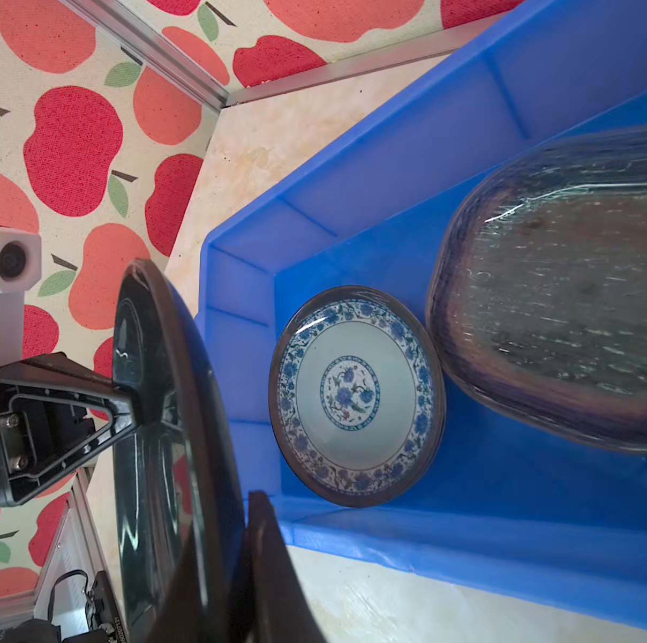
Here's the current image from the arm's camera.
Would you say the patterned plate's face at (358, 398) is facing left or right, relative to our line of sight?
Left.
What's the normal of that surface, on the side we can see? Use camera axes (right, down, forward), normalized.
x=-0.61, y=-0.18, z=-0.77
